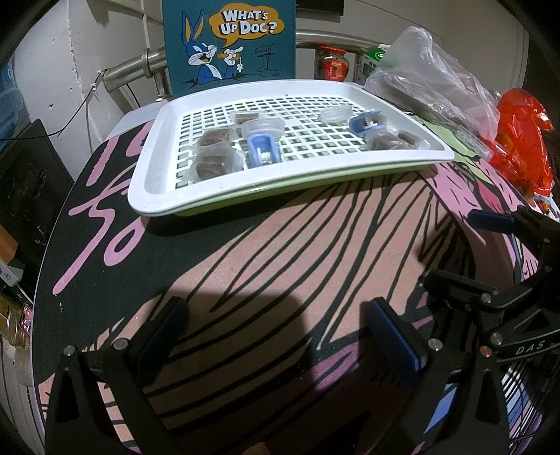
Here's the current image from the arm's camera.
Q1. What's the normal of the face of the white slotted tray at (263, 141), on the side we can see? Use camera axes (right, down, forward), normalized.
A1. [-0.03, -0.71, -0.70]

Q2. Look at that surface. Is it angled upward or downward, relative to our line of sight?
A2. up

